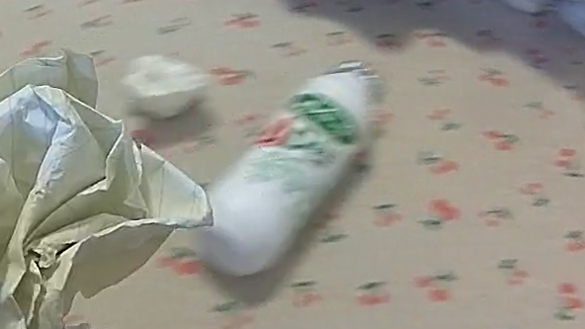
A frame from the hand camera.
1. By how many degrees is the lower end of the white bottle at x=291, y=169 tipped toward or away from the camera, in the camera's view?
31 deg toward
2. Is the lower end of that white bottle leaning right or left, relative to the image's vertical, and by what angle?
37 deg left
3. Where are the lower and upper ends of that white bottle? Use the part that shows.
x=212, y=269 and x=366, y=66
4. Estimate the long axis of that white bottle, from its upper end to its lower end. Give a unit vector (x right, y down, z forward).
x=-0.54, y=0.68, z=-0.50
